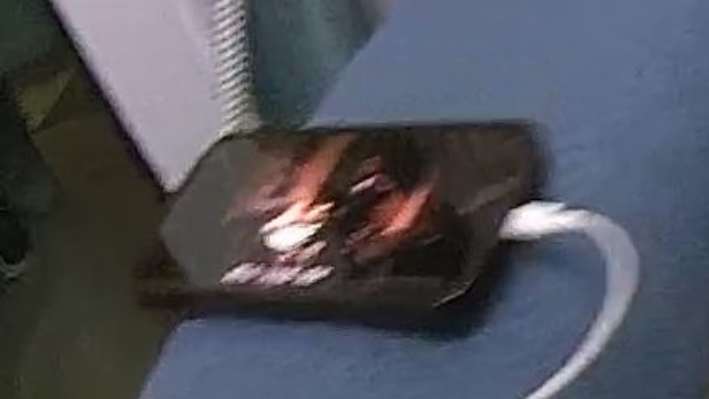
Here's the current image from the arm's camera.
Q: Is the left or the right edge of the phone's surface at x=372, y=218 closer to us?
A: Right.
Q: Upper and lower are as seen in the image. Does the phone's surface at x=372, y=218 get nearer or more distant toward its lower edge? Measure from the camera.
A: Nearer.
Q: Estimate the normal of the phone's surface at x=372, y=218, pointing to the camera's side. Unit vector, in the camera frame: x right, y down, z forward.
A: x=-0.45, y=-0.69, z=-0.56
